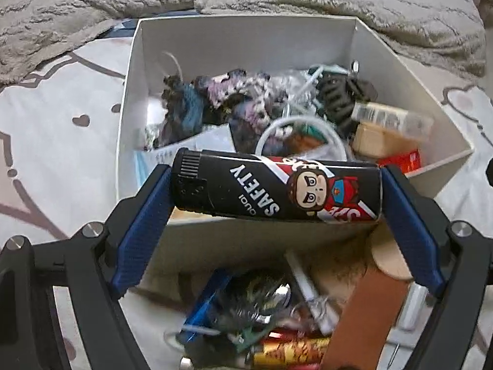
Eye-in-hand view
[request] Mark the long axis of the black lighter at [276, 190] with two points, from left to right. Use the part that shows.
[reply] [169, 174] and [383, 197]
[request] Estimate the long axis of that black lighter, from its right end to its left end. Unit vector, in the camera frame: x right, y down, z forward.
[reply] (-0.99, -0.13, 0.10)
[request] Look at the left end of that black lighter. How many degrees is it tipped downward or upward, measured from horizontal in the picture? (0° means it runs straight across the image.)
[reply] 6 degrees up.
